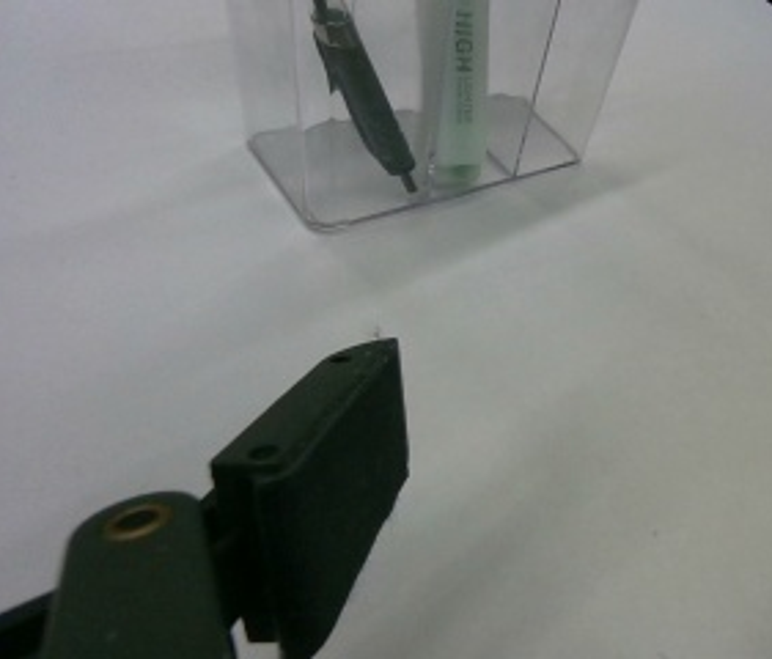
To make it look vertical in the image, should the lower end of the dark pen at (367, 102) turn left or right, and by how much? Turn it left by 26°
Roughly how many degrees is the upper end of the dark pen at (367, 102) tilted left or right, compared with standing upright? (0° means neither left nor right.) Left by 22°
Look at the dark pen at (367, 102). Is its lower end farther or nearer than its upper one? Farther
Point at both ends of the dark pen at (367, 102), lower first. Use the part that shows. (411, 191) and (316, 0)
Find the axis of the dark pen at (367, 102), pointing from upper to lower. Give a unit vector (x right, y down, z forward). x=0.34, y=0.42, z=0.84
